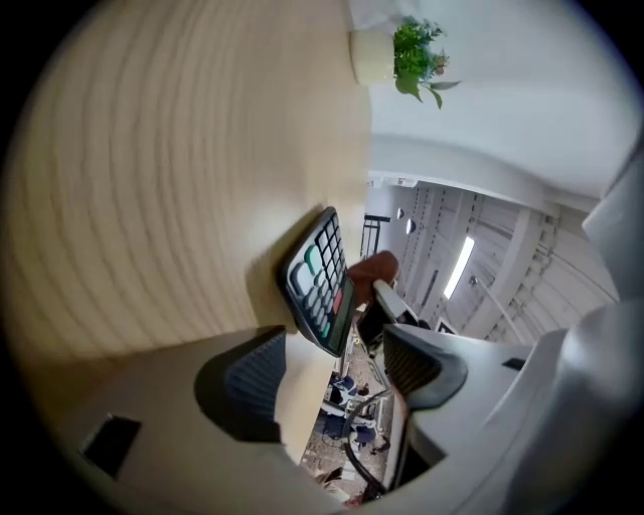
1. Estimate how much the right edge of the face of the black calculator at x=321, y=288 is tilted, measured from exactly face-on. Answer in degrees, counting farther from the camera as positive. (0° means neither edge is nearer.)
64
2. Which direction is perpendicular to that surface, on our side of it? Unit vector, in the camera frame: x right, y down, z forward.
x=0.89, y=0.02, z=-0.45
